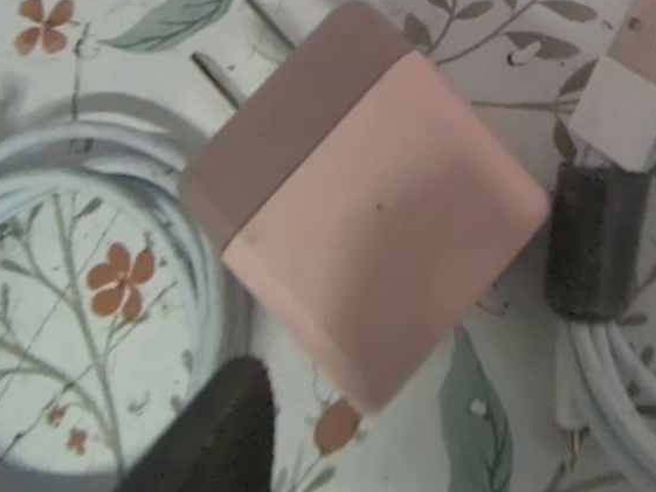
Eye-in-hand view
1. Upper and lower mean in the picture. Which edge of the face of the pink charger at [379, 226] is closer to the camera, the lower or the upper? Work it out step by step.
Normal (right, down, forward): [-0.08, 0.19, -0.98]
Result: The upper edge.
